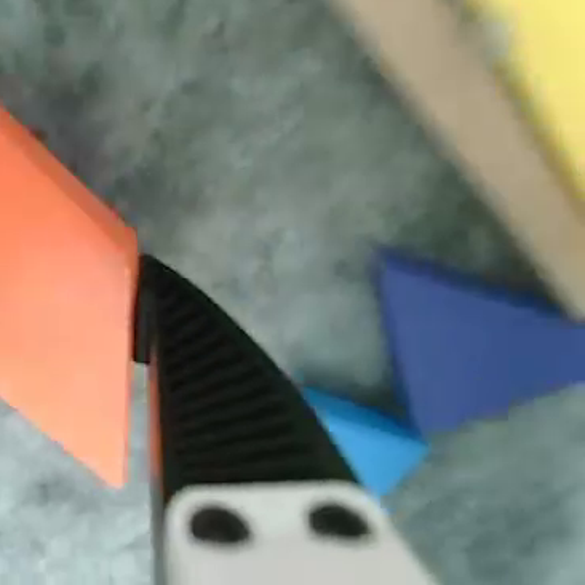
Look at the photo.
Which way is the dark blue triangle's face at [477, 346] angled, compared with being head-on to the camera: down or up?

Down.

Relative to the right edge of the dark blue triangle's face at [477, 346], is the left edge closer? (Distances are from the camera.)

Yes.

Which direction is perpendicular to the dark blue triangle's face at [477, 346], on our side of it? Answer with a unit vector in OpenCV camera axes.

x=0.30, y=0.60, z=-0.74

